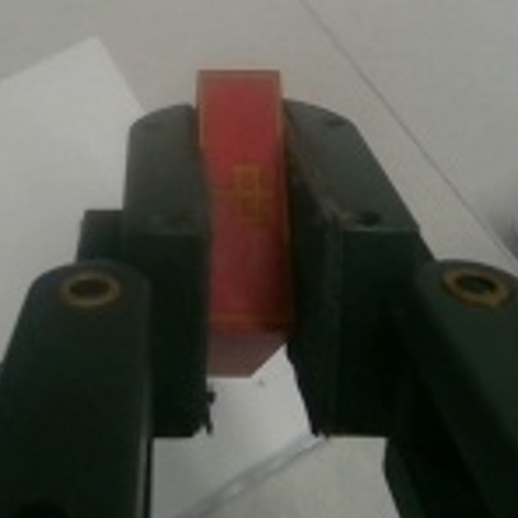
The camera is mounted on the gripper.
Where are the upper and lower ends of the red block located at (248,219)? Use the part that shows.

(240,70) and (255,376)

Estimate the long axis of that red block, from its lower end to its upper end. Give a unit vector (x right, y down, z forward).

x=-0.04, y=-0.95, z=0.31

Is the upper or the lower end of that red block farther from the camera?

The upper end.

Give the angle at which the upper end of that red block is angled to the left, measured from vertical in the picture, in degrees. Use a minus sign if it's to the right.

3

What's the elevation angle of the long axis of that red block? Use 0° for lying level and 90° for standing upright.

1 deg.

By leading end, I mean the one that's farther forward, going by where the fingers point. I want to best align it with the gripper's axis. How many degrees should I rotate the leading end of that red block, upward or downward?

Turn it downward by 44 deg.

